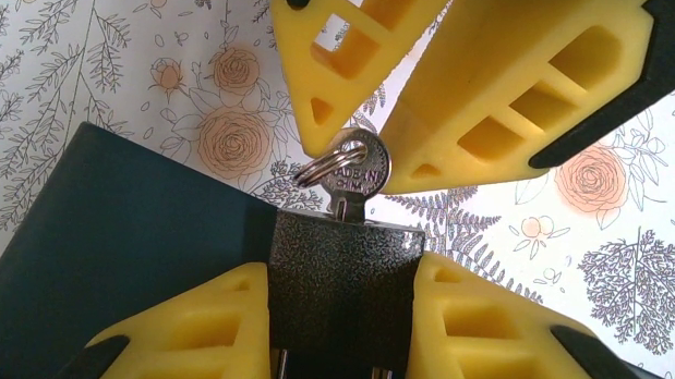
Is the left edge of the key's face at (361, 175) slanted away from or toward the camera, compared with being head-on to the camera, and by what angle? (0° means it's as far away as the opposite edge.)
Toward by 5 deg.
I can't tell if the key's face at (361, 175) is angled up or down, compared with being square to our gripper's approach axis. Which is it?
Up.
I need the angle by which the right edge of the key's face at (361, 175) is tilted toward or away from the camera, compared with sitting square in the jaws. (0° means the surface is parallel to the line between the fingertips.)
Away by 1 deg.
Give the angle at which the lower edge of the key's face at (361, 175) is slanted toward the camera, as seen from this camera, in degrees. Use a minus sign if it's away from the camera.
0
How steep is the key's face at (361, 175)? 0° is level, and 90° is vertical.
6 deg.
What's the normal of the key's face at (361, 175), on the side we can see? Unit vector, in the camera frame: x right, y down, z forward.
(0.03, 0.03, -1.00)
